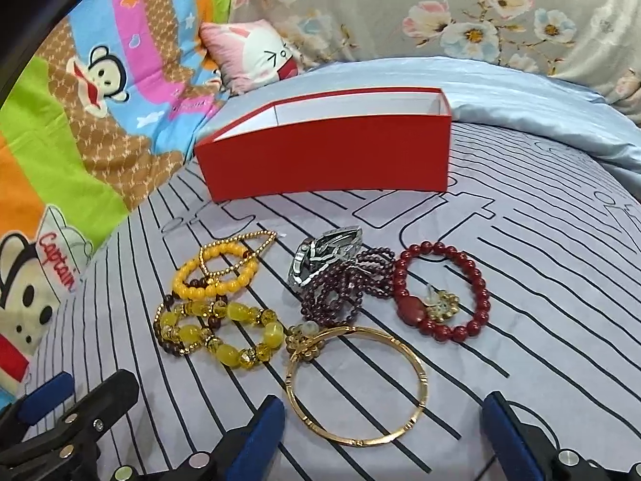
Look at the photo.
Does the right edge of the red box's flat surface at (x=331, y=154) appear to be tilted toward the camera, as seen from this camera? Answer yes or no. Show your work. Normal (right, down, forward): (-0.26, 0.63, -0.73)
Result: Yes.
